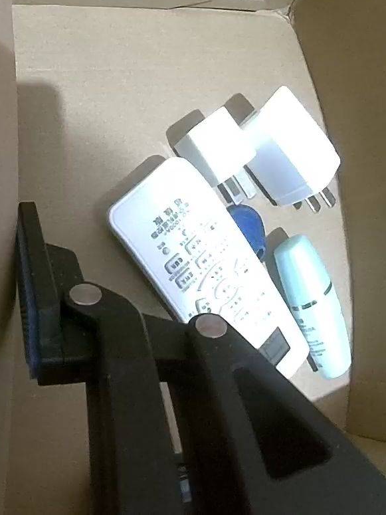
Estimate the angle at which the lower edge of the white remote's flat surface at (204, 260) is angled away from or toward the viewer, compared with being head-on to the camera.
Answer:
0 deg
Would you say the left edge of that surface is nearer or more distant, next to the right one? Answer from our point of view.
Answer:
nearer
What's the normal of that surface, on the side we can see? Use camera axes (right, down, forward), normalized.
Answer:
x=0.47, y=-0.01, z=-0.88
